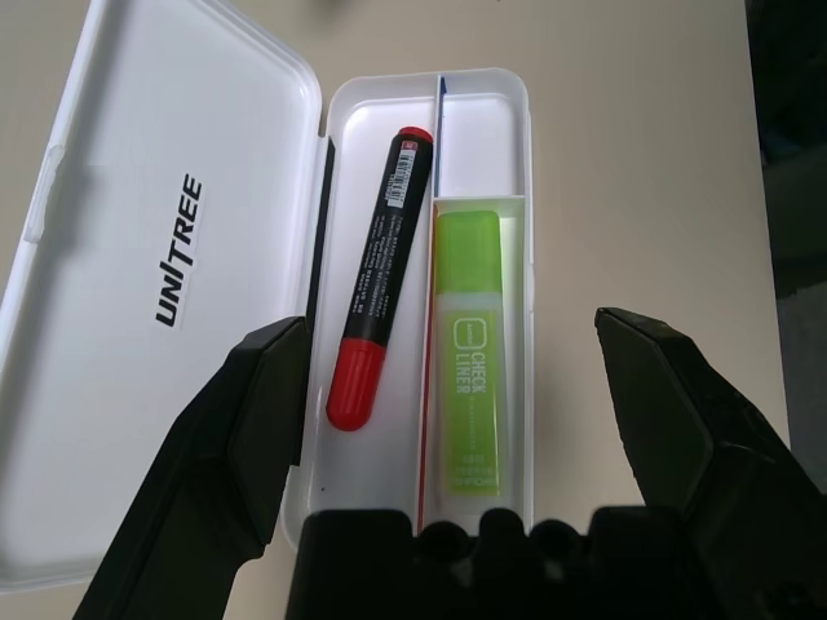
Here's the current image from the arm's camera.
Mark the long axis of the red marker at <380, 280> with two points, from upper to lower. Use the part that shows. <419, 128> and <342, 430>
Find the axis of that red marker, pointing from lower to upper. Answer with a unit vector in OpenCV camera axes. x=0.22, y=-0.94, z=0.26
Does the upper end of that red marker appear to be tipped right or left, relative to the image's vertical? Right.
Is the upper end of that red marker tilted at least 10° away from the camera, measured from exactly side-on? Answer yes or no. Yes.
